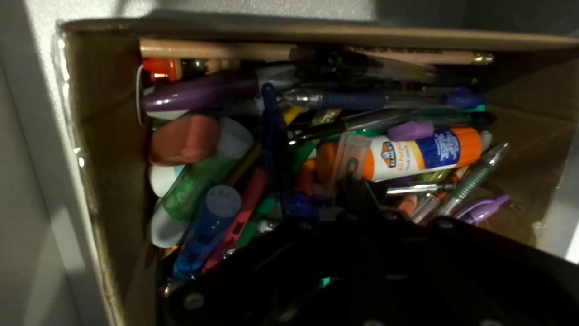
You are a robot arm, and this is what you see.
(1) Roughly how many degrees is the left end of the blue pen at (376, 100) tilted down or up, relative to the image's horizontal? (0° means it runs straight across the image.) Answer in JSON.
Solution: {"direction": "none", "degrees": 0}
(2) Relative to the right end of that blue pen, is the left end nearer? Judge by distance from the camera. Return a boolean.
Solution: True
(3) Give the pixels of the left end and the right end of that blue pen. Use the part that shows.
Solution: (281, 99) and (485, 100)
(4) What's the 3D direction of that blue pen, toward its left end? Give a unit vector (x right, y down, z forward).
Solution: (-0.89, 0.08, -0.45)
